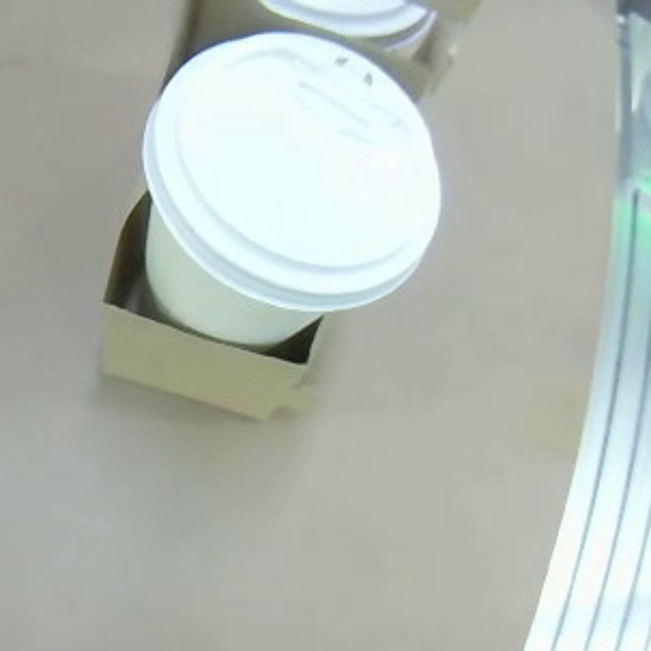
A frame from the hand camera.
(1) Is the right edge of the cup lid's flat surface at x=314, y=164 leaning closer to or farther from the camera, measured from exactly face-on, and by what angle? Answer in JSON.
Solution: {"direction": "farther", "degrees": 22}
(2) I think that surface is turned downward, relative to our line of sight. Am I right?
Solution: no
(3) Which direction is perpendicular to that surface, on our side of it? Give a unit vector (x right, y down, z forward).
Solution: [0.36, -0.20, -0.91]
